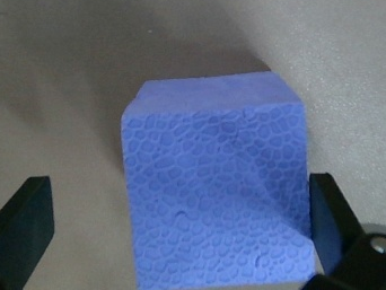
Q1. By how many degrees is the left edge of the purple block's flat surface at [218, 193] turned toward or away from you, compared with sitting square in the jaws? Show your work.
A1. Normal (right, down, forward): [-0.06, 0.31, -0.95]
Line between the fingertips: [1.00, -0.01, -0.03]
Result: 2° away

